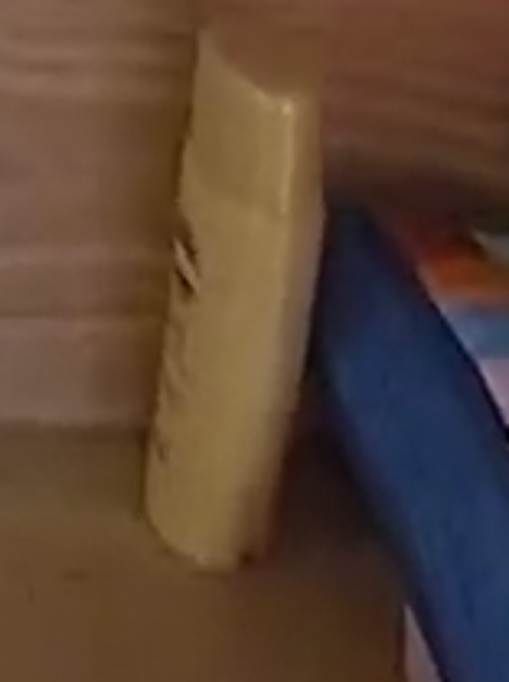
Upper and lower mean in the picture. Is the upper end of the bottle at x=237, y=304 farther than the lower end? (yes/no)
no
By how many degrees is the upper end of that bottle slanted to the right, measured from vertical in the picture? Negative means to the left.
7
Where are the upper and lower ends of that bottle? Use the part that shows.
x=262, y=42 and x=197, y=564
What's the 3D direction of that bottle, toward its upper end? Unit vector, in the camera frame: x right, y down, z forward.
[0.15, -0.88, -0.45]
